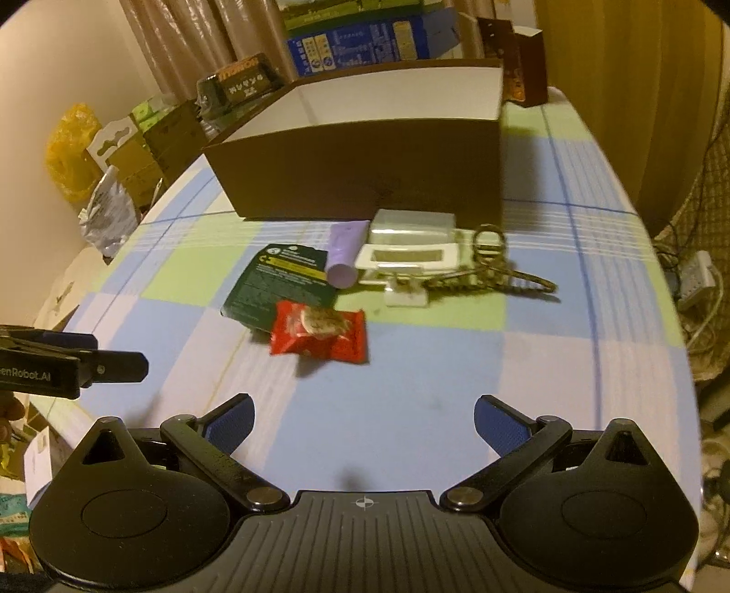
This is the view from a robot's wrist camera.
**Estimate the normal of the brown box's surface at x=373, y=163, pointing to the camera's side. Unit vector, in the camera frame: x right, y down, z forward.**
x=-0.35, y=0.77, z=-0.53

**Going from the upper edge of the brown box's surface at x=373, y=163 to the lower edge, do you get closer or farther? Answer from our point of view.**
Farther.

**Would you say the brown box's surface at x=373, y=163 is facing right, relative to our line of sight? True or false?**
False.

